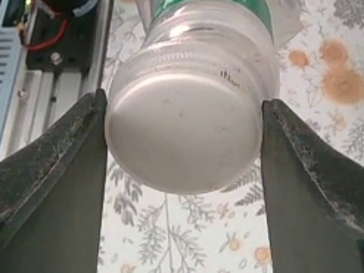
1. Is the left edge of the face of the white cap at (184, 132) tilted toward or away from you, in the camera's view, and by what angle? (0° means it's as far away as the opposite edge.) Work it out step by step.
Normal (right, down, forward): x=-0.05, y=0.58, z=-0.81
Result: 3° away from me
